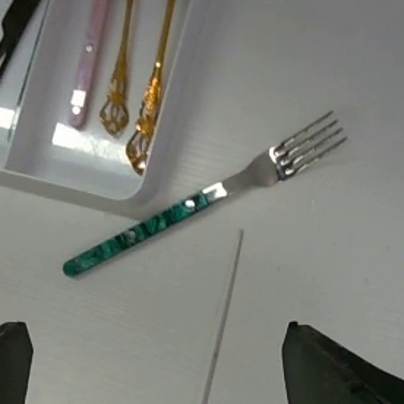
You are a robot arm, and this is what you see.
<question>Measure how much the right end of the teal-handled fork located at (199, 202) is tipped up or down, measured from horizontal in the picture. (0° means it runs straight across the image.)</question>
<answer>Up by 27 degrees</answer>
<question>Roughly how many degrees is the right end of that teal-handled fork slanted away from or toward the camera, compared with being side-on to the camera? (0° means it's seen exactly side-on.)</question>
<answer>0 degrees</answer>
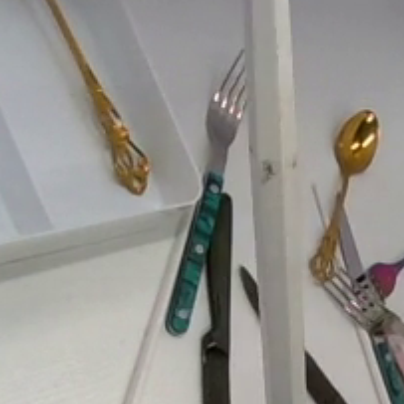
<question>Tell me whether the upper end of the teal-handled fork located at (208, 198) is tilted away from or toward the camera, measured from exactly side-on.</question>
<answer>Away from the camera</answer>
